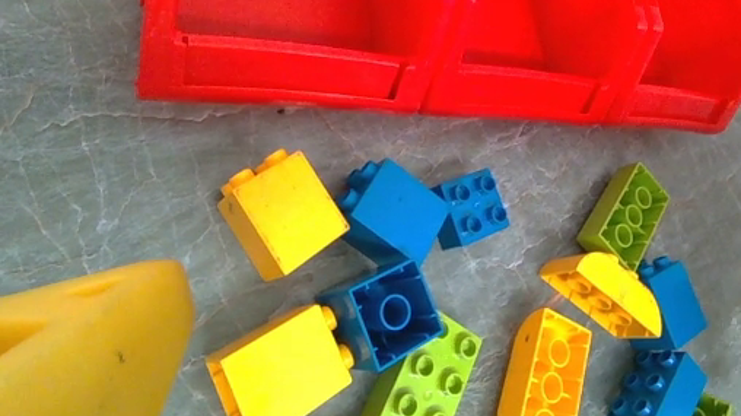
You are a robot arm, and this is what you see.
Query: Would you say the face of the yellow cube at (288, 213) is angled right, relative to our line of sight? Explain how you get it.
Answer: Normal (right, down, forward): x=0.39, y=-0.18, z=-0.90
Result: Yes.
